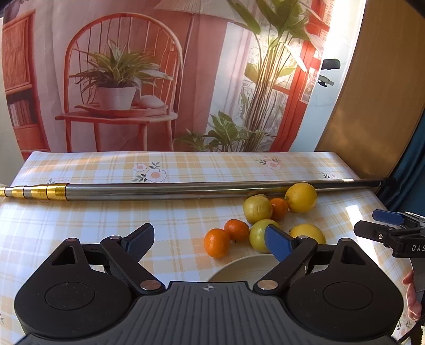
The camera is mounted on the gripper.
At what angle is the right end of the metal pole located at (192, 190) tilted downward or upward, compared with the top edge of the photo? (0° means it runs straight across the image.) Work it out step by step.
Ends: right (387, 181); left (0, 192)
Result: 2 deg up
